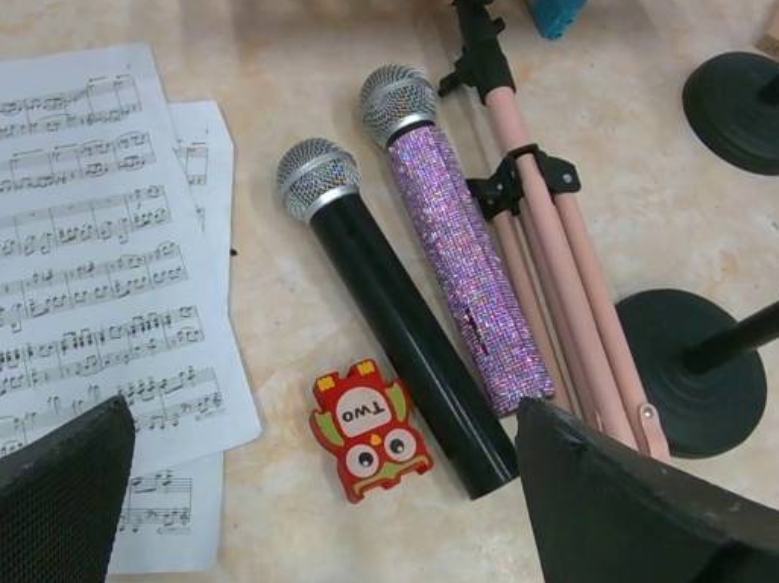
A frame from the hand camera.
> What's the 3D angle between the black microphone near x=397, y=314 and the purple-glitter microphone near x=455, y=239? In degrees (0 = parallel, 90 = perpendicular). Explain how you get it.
Ends: upper x=295, y=145; lower x=501, y=486
Axis, lower to upper (right, down, forward): [-0.50, -0.83, 0.23]
Other ends: upper x=383, y=66; lower x=524, y=408
Other axis, lower to upper: [-0.33, -0.89, 0.32]
Result: 12 deg
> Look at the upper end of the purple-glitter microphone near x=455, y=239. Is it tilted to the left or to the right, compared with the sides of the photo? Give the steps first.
Ends: upper x=383, y=66; lower x=524, y=408
Result: to the left
